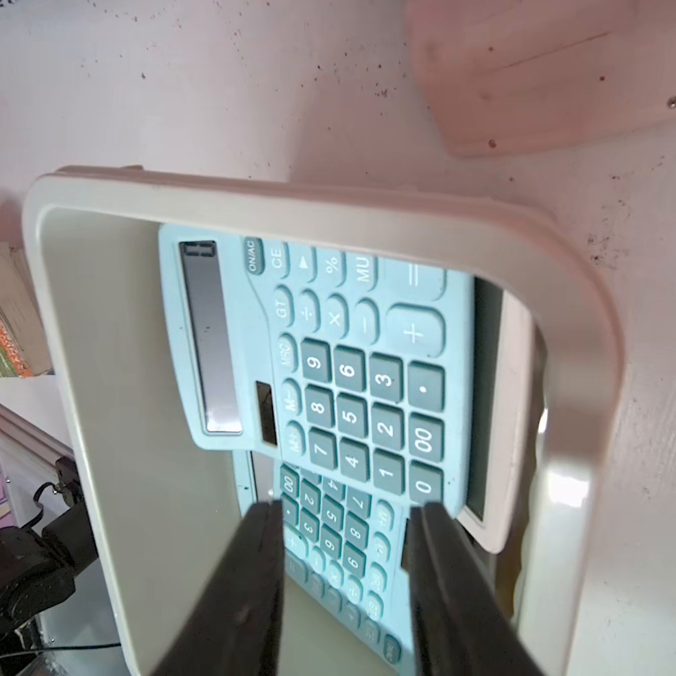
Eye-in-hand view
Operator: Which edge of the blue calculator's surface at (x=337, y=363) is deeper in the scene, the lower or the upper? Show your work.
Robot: Normal (right, down, forward): [-0.48, 0.40, -0.78]
Result: the lower edge
